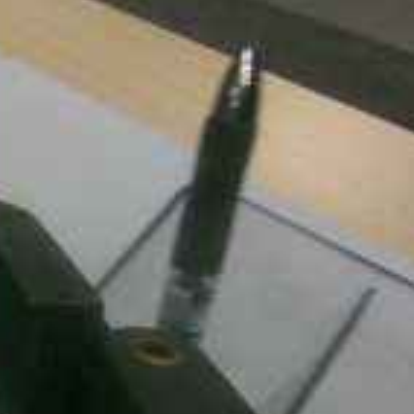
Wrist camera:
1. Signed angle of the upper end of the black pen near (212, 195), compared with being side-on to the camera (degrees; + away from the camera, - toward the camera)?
-19
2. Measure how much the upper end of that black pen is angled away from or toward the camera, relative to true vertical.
Away by 28 degrees
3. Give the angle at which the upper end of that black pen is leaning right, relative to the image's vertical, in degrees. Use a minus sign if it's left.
15
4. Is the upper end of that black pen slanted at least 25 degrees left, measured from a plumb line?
No
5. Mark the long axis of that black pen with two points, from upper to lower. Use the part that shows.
(250, 48) and (176, 335)
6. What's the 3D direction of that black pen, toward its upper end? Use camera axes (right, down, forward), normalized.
x=0.21, y=-0.92, z=-0.32
